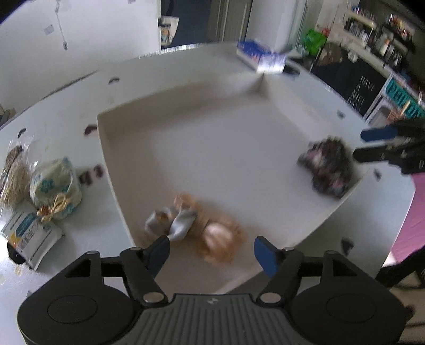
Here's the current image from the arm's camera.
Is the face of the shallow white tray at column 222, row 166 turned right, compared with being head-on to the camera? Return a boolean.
True
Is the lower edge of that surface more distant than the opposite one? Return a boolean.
False
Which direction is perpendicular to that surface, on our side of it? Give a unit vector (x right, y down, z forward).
x=0.10, y=-0.56, z=-0.82
